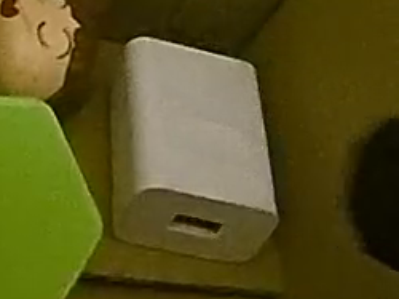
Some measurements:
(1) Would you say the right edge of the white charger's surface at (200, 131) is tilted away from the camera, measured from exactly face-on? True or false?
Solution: True.
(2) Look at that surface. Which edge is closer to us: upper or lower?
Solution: The lower edge.
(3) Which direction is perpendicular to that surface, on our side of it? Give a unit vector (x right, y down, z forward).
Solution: x=0.41, y=-0.58, z=-0.70
